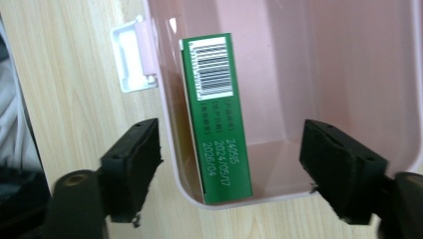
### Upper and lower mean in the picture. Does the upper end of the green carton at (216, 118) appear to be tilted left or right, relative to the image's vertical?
left

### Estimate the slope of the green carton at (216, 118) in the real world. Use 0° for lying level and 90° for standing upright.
3°

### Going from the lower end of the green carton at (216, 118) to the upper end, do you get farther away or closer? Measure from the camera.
closer

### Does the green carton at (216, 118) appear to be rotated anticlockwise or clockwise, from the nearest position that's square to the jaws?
anticlockwise

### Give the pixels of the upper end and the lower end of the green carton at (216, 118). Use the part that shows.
(203, 35) and (228, 202)

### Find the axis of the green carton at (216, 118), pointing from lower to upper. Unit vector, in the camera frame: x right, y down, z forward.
x=-0.15, y=-0.97, z=-0.17

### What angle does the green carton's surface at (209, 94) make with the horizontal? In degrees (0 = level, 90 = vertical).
3°

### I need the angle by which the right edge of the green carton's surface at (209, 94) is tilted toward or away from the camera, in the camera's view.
0°

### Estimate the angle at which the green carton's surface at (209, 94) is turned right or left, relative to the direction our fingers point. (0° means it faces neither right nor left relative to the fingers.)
0°

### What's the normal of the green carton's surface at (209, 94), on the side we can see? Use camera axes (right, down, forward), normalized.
x=0.01, y=0.15, z=-0.99

